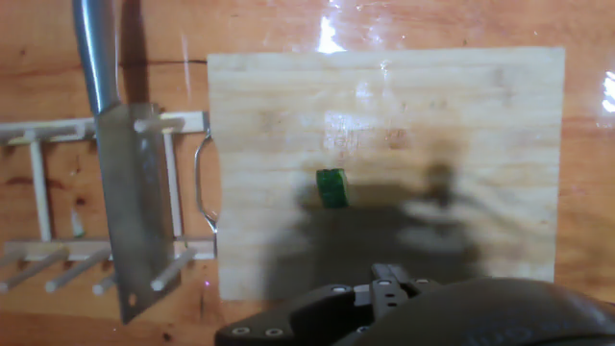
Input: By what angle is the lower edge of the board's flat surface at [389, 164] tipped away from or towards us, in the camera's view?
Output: 7 degrees away
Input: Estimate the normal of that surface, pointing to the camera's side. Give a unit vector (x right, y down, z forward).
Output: (-0.05, 0.14, -0.99)
